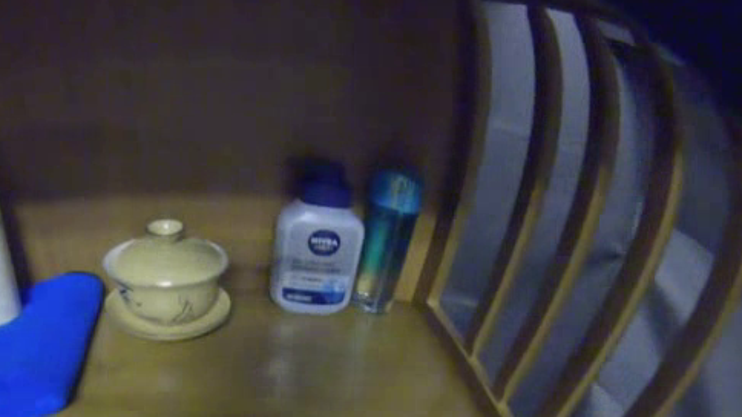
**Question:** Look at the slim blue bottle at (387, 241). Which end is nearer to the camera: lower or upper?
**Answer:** Upper.

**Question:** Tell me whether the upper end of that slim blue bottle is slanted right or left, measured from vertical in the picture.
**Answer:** Right.

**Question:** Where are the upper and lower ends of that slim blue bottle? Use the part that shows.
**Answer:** (399, 170) and (369, 313)

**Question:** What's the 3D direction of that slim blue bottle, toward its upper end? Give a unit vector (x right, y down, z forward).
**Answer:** x=0.18, y=-0.92, z=-0.34

